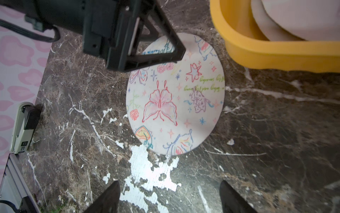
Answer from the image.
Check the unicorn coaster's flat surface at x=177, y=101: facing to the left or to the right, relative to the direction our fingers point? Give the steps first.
Normal (right, down, forward): (-0.41, -0.12, -0.90)
Fingers: (0.00, -0.45, 0.90)
Result: Left.
